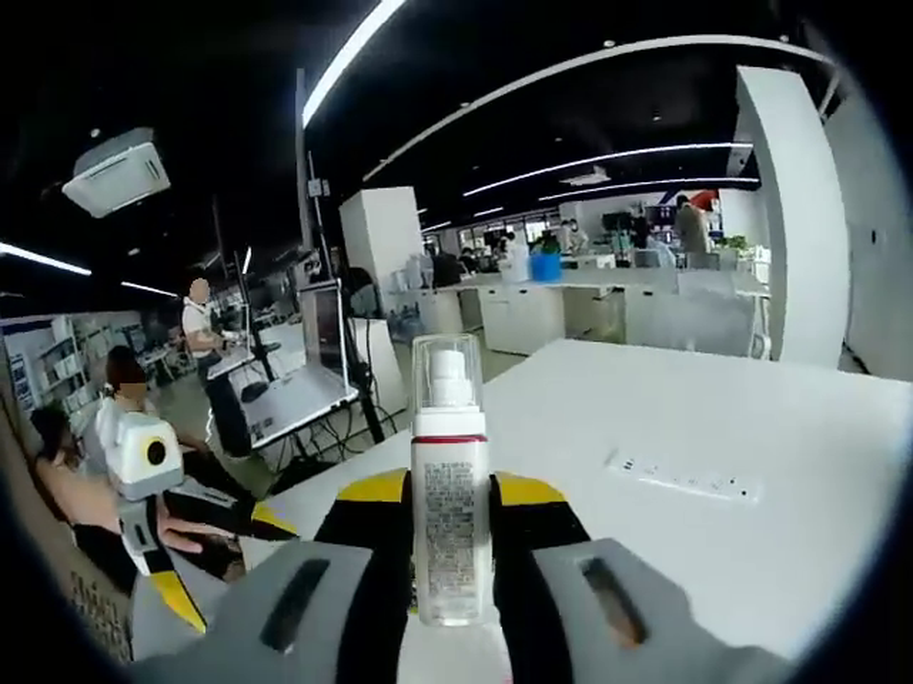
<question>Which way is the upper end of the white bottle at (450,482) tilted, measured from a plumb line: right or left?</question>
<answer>right</answer>
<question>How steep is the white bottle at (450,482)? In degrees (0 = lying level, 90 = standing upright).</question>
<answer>53 degrees</answer>
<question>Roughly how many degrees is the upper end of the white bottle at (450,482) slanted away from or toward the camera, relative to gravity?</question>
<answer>away from the camera by 35 degrees</answer>
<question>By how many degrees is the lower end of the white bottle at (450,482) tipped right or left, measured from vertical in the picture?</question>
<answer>right by 2 degrees</answer>
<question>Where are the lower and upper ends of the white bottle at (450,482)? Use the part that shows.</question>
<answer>(456,624) and (446,336)</answer>
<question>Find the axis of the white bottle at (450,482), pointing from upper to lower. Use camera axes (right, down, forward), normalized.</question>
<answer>[0.03, 0.94, -0.35]</answer>
